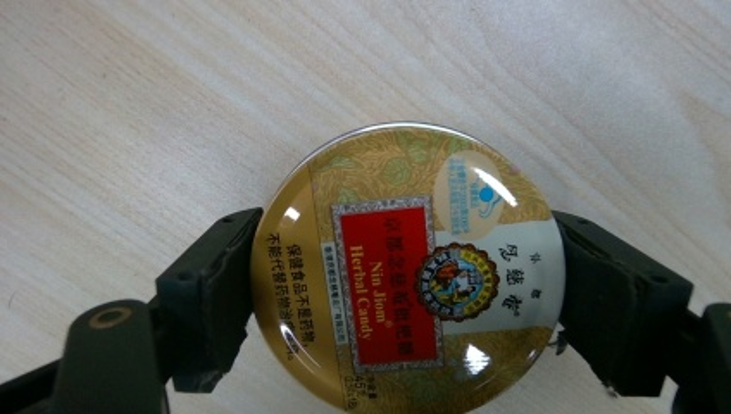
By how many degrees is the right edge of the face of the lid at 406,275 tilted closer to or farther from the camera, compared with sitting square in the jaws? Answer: 2° closer.
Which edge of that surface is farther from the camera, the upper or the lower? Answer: Lower.
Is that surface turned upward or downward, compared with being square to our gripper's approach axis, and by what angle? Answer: 8° up.
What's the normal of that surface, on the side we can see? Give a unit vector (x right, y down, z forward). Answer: x=-0.03, y=0.16, z=-0.99
